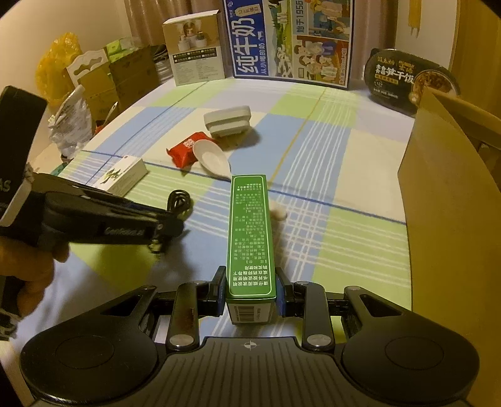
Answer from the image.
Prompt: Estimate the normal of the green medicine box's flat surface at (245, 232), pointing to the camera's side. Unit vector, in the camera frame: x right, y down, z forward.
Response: x=-0.07, y=-0.67, z=-0.74

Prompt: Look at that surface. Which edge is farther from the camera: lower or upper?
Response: upper

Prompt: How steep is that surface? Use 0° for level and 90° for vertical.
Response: 2°

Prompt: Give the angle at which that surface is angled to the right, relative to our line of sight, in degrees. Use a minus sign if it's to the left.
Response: -6

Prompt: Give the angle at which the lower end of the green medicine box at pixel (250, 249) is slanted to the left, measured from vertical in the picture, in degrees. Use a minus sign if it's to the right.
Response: -1

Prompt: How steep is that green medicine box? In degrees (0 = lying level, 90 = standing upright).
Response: 0°

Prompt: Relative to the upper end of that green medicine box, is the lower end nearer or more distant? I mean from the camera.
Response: nearer

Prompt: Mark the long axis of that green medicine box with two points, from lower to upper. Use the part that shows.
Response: (251, 323) and (248, 175)

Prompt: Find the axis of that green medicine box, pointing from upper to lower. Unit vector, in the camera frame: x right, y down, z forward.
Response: x=0.02, y=0.75, z=-0.66

